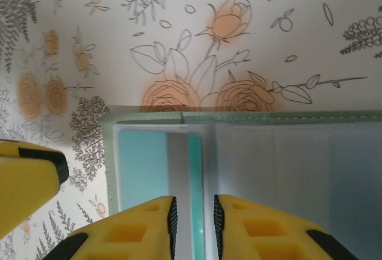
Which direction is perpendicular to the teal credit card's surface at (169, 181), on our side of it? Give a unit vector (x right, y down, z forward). x=-0.51, y=0.14, z=-0.85
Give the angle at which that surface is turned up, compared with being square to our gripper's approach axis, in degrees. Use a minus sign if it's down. 19
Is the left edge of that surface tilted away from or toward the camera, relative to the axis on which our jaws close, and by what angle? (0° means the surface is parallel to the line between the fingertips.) 30° away.
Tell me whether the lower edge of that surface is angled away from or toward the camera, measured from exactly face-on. Away.
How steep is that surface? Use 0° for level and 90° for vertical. 1°.
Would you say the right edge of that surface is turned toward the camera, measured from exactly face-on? Yes.
